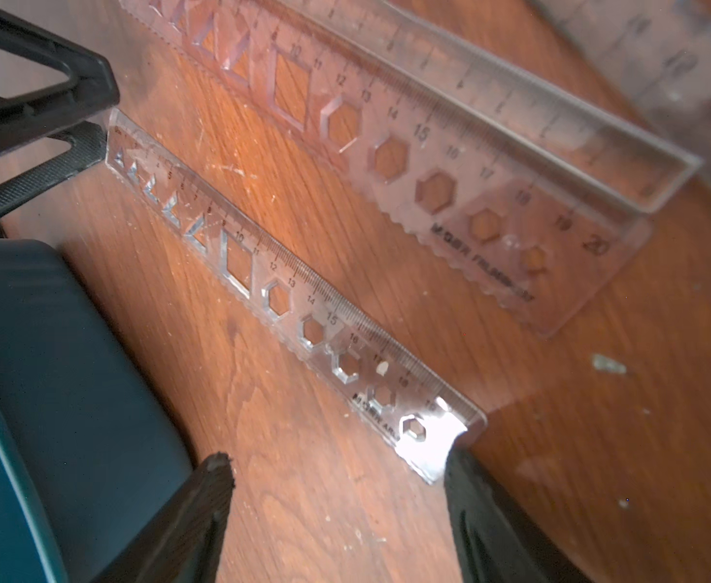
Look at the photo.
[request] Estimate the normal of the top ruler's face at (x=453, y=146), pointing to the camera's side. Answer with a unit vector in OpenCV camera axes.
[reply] (-0.50, 0.16, -0.85)
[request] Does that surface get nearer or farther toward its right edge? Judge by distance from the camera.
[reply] Nearer.
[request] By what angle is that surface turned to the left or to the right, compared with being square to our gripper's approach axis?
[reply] Left by 32°.
